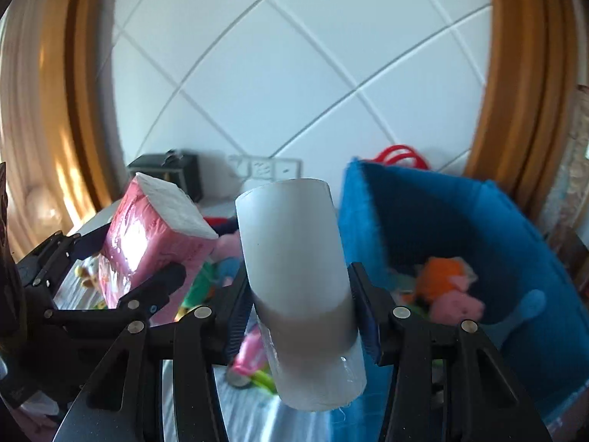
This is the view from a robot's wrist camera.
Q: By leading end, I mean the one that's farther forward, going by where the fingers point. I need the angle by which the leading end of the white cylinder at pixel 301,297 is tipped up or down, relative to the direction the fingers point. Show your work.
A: Ends: upper 276,182; lower 329,409
Axis, lower to upper (right, down, forward): [-0.21, -0.97, 0.10]
Fingers: [0.04, -0.33, 0.94]
Result: Up by 65 deg
